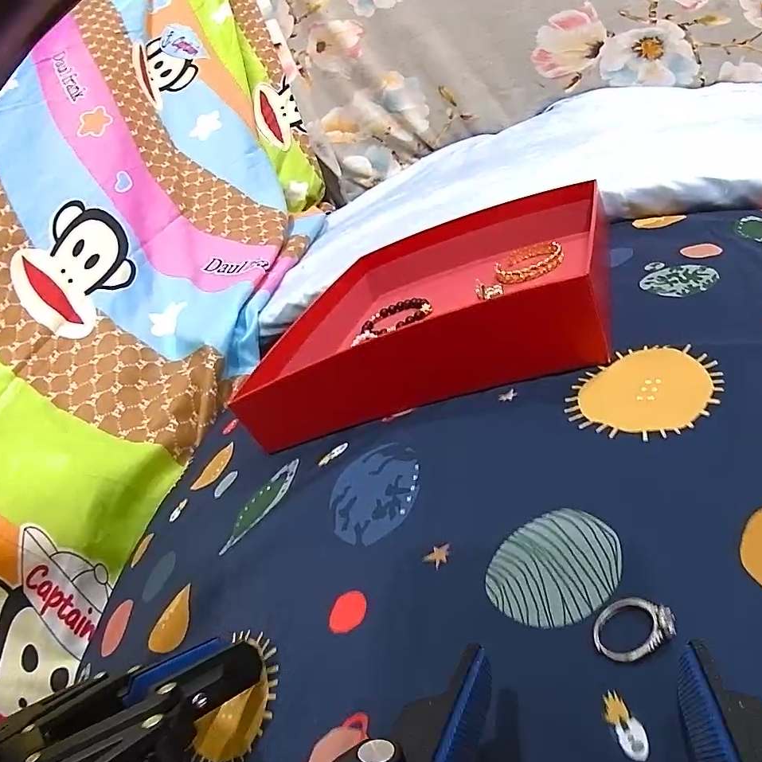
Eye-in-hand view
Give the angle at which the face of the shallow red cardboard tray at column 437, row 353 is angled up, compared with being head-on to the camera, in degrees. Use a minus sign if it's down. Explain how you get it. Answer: Normal (right, down, forward): [-0.31, 0.58, -0.75]
Result: -33
